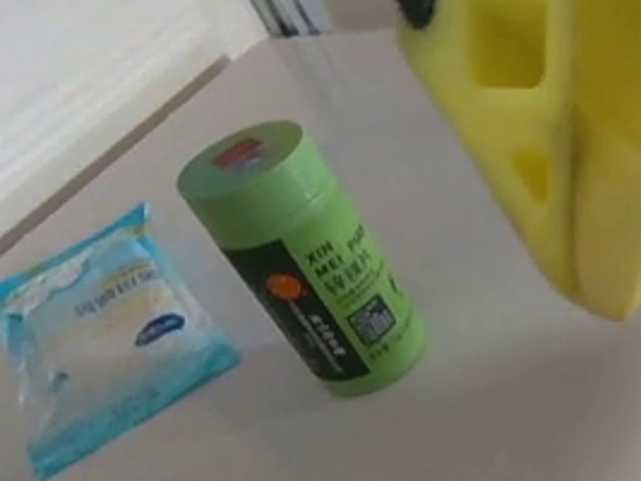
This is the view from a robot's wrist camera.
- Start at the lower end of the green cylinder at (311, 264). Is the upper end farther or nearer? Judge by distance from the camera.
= Nearer
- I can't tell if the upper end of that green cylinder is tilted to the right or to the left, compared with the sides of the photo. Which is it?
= Left
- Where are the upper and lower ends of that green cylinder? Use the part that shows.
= (231, 135) and (386, 385)
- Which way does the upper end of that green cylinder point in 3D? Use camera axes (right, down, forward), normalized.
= [-0.43, -0.79, -0.43]
